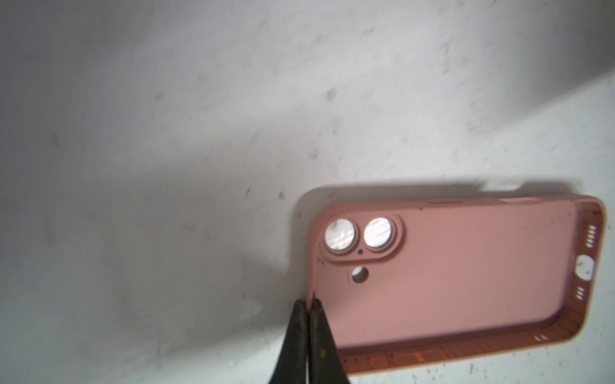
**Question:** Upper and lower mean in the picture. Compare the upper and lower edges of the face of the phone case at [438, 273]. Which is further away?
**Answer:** lower

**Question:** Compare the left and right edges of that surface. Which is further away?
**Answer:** right

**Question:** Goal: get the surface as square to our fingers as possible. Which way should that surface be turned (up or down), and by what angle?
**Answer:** turn it down by 15°

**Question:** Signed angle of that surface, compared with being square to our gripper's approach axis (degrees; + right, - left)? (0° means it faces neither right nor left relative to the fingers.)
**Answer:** 8

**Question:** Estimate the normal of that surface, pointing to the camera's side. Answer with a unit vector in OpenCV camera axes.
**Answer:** (0.15, 0.22, -0.96)

